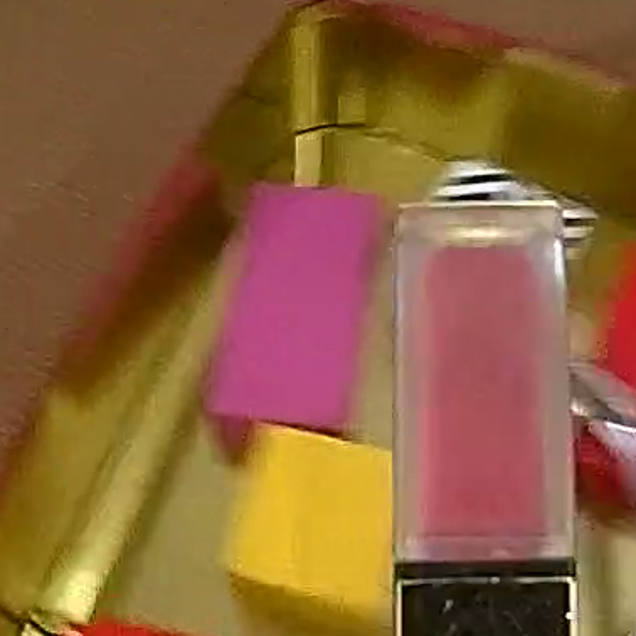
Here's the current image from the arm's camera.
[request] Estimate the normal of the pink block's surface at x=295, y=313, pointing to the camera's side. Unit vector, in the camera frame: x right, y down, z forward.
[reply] [-0.02, -0.42, -0.91]
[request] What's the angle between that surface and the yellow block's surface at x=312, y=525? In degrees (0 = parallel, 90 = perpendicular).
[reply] 2°
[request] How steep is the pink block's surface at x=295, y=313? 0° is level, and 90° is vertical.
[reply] 5°
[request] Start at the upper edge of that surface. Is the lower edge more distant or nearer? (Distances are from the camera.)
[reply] nearer
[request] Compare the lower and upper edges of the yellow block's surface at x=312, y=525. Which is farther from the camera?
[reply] upper
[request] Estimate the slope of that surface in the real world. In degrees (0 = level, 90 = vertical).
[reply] 5°
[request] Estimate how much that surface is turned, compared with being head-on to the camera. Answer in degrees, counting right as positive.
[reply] -3
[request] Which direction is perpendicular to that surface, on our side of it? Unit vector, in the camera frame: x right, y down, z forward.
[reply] [-0.05, -0.42, -0.91]
